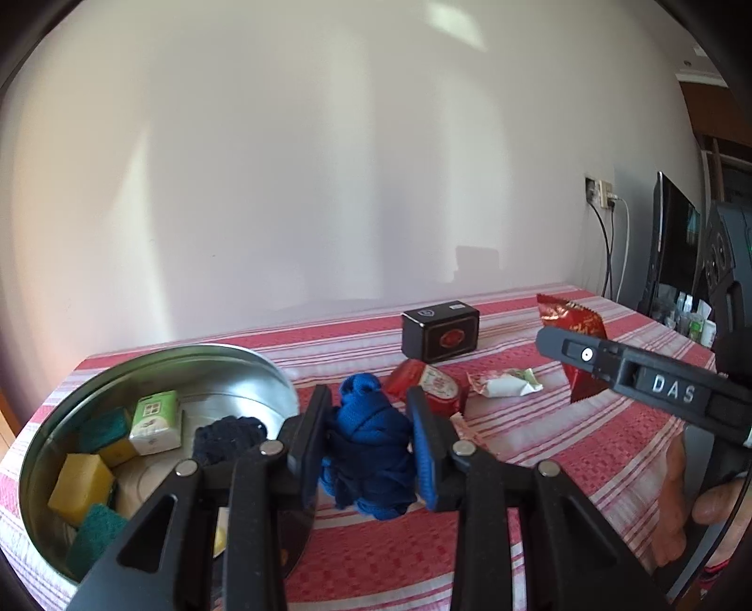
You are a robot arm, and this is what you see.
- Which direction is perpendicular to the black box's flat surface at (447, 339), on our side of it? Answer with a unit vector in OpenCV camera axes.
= (0.38, 0.28, -0.88)
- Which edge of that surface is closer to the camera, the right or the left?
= the left edge
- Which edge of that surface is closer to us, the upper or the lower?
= the upper edge
